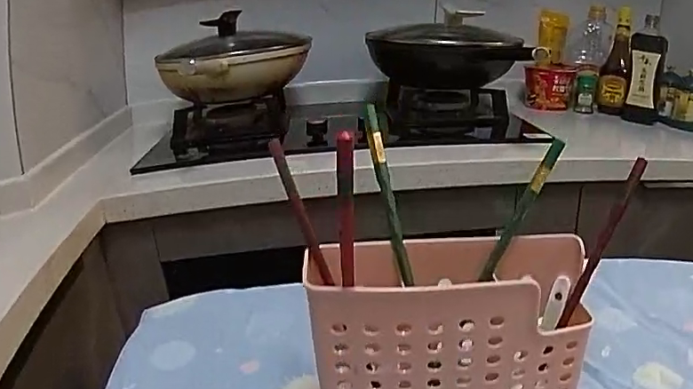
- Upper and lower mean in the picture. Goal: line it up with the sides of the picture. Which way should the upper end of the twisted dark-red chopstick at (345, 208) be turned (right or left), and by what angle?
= turn it 1° right
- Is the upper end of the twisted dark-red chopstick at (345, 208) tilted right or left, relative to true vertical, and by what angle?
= 0°
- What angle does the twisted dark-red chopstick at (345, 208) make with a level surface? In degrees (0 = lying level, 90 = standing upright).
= 70°
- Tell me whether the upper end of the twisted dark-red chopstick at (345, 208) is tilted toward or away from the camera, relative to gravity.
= toward
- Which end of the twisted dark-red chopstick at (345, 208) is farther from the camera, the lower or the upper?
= lower
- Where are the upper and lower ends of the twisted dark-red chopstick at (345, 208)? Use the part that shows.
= (345, 130) and (348, 286)
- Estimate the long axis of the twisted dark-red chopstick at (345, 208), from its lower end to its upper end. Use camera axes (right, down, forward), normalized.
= x=-0.02, y=-0.77, z=-0.63
